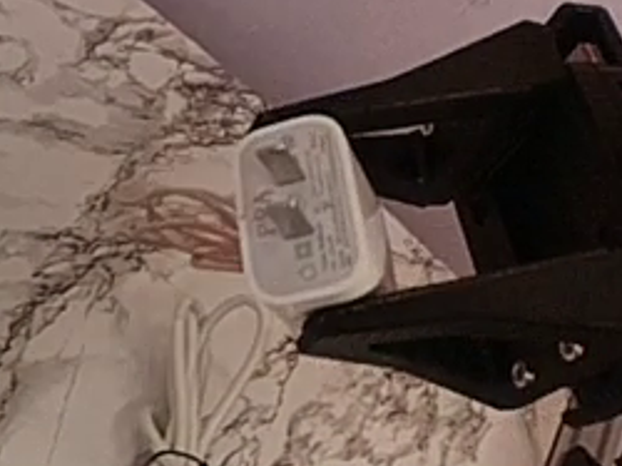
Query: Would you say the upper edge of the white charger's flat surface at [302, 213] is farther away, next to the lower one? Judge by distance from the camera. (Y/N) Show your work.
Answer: Normal (right, down, forward): [-0.26, -0.34, -0.90]
Result: Y
